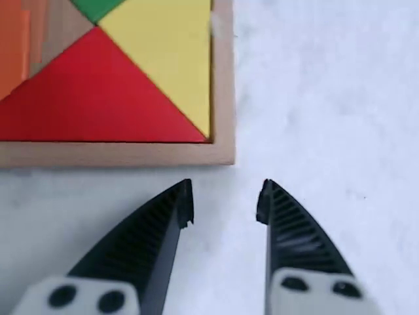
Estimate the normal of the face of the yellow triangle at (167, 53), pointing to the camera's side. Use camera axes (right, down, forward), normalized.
[0.17, -0.08, -0.98]
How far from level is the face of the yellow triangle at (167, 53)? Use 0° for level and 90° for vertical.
1°.
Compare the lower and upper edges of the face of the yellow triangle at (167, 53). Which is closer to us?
The lower edge.
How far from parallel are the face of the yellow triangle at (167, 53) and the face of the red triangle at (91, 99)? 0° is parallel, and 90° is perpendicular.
1°.
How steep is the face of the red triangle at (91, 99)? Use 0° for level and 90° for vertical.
1°.
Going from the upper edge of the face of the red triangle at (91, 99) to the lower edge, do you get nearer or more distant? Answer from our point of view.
Nearer.
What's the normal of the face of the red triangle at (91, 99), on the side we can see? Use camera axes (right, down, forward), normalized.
[0.18, -0.08, -0.98]
